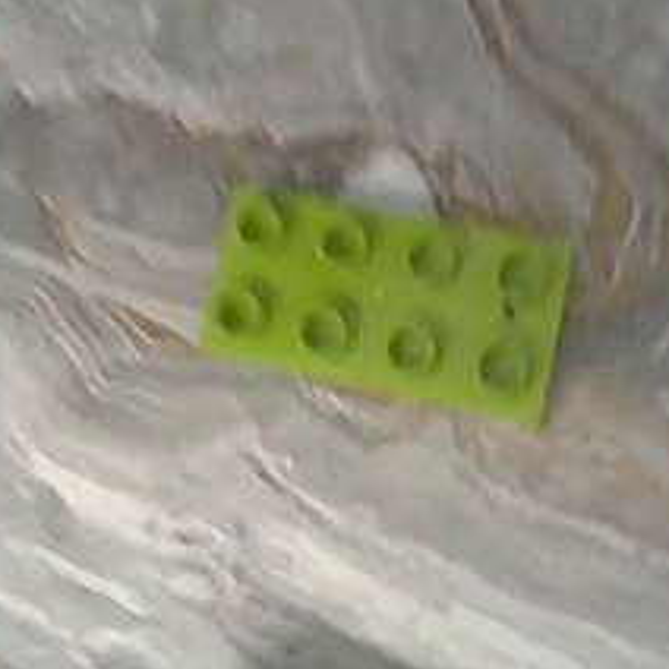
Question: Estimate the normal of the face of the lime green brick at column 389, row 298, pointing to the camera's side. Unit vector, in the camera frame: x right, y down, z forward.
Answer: [-0.27, -0.10, -0.96]

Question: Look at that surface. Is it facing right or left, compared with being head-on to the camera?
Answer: Left

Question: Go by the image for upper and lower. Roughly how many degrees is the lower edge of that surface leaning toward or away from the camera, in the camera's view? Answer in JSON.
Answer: {"direction": "toward", "degrees": 7}

